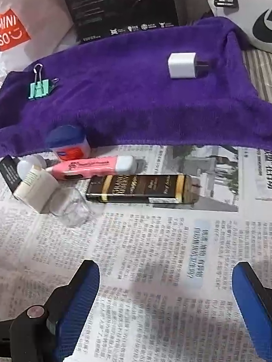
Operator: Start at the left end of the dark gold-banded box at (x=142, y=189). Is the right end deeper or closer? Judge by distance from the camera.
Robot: Closer.
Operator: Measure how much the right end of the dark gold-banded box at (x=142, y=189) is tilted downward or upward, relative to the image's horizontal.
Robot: 0 deg.
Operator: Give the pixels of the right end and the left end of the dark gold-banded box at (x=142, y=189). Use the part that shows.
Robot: (x=199, y=190) and (x=85, y=189)
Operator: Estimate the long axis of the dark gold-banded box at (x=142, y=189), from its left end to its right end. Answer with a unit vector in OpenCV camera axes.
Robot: (0.94, -0.01, -0.33)
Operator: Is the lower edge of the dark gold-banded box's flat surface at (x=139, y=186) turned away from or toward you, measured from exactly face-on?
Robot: Toward.
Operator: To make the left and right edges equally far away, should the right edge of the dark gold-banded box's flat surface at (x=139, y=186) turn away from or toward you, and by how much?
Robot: Turn it 19 deg away from me.
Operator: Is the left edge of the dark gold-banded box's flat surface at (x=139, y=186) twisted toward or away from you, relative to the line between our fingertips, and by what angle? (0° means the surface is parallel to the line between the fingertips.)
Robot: 11 deg away.
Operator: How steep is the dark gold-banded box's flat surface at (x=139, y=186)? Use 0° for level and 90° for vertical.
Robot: 2 deg.
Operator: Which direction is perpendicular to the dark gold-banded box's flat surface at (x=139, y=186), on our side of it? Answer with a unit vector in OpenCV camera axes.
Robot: (-0.29, -0.54, -0.79)
